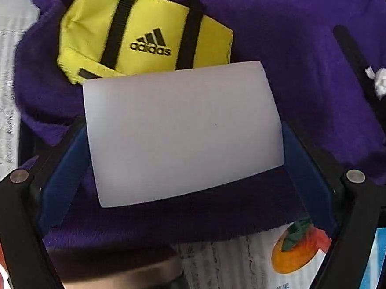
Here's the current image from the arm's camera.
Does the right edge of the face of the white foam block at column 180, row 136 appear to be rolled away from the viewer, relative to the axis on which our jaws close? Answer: Yes
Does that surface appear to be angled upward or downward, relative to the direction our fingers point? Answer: Up
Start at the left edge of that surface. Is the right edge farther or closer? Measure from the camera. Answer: Farther
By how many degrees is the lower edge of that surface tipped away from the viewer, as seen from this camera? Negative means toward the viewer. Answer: -5
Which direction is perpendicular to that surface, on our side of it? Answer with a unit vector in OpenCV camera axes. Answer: (0.22, -0.06, -0.97)
